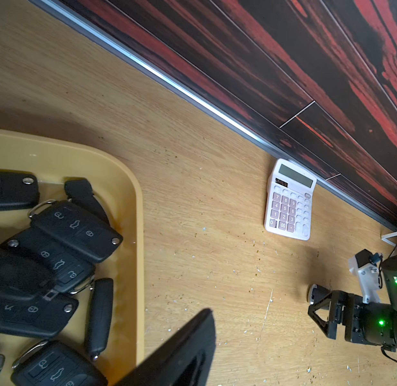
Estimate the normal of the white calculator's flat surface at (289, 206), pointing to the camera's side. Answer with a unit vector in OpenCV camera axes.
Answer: [0.33, -0.21, -0.92]
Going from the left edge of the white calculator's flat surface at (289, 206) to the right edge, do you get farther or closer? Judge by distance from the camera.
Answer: Farther.
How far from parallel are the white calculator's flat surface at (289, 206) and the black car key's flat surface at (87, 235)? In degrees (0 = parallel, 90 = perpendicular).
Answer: 13°.
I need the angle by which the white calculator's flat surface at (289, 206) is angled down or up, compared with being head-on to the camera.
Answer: Up by 13°.
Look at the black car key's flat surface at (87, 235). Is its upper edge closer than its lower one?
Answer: Nope.
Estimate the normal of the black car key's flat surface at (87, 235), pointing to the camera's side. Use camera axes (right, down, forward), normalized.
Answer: [0.28, -0.43, -0.86]
